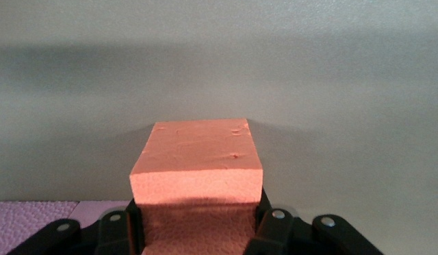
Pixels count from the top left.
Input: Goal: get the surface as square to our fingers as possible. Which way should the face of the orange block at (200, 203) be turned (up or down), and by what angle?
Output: Turn it 8 degrees up
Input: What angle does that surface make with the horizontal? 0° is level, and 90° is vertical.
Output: 1 degree
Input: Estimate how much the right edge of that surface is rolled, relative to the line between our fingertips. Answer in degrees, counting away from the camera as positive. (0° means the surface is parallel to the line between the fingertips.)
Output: 1
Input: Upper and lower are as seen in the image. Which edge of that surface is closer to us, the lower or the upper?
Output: The upper edge
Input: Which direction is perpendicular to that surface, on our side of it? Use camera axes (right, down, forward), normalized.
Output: (0.02, 0.37, -0.93)
